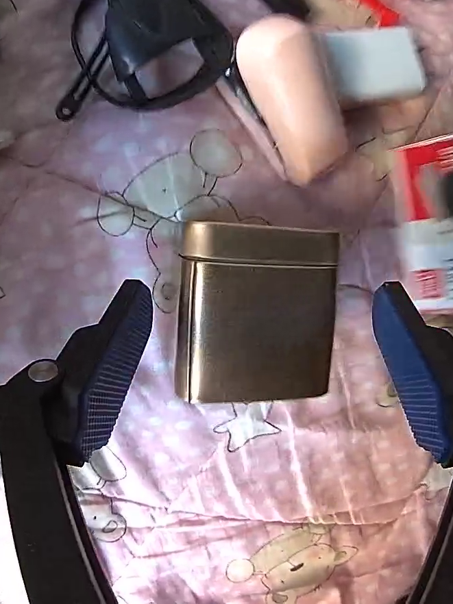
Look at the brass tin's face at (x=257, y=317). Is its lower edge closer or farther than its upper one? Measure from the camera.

farther

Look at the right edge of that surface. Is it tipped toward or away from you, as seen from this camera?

away from me

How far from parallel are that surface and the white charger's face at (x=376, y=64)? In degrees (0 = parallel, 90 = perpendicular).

3°

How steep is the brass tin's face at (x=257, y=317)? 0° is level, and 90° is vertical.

4°

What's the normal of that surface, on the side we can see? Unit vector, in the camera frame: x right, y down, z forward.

[0.17, 0.21, -0.96]

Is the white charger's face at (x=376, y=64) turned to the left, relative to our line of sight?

no

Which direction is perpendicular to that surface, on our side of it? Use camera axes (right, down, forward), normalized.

[0.21, 0.21, -0.95]

